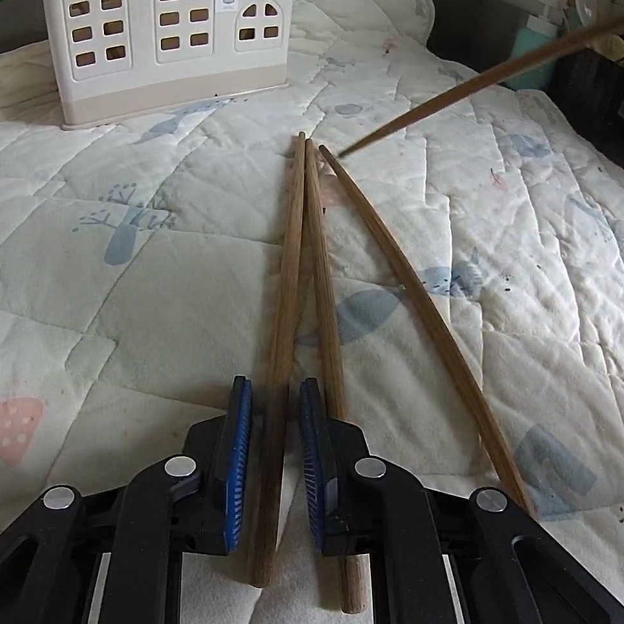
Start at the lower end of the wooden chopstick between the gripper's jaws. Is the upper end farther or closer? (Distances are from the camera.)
Farther

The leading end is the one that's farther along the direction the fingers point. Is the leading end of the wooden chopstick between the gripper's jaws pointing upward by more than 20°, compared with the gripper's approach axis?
Yes

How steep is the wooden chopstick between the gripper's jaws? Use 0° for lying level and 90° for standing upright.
1°

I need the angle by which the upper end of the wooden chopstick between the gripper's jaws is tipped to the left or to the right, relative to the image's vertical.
5° right

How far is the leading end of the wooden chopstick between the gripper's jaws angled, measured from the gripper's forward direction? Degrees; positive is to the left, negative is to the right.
-6

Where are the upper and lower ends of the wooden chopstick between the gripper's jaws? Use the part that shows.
<301, 133> and <259, 587>

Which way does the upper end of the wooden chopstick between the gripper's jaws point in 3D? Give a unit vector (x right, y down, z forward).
[0.03, -0.80, 0.60]

